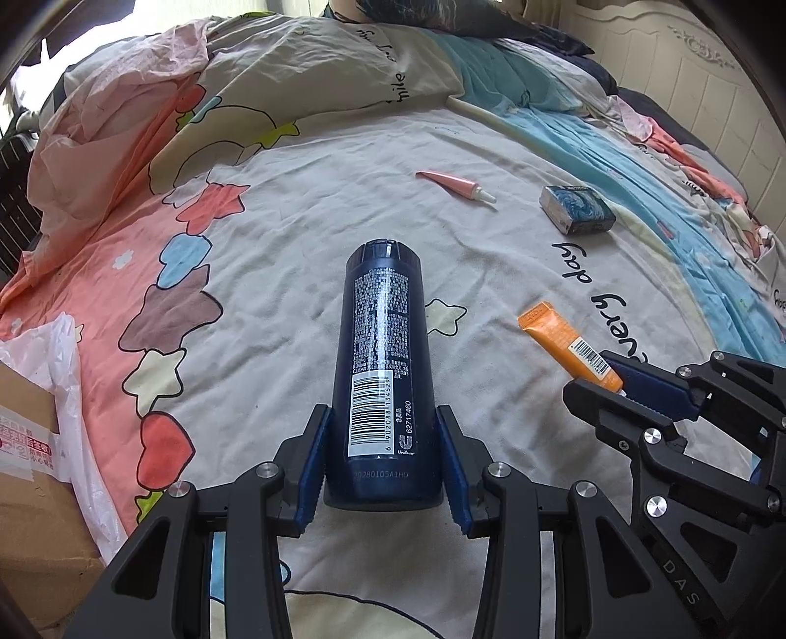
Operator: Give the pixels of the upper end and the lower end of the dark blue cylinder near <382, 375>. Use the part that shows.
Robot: <383, 239> and <381, 510>
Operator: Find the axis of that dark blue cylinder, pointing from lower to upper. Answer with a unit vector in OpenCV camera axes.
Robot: x=-0.01, y=-0.80, z=0.60
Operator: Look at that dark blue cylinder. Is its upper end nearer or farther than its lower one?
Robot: farther
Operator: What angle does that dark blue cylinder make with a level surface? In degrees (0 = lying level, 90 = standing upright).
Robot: 5°
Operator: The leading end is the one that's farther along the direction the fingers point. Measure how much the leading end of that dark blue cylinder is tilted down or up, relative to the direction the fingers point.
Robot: up by 41°
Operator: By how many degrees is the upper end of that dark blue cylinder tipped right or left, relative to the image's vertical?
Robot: 0°
